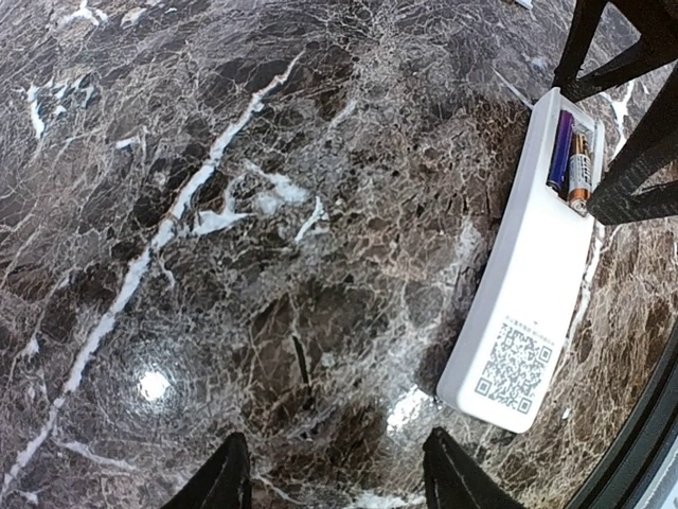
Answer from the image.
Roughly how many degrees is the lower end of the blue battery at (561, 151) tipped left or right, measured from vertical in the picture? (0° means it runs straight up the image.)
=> 10 degrees left
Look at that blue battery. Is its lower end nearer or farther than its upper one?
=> nearer
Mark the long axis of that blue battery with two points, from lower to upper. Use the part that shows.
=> (553, 191) and (567, 111)
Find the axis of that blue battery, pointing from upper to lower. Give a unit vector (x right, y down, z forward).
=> (-0.45, 0.86, -0.24)
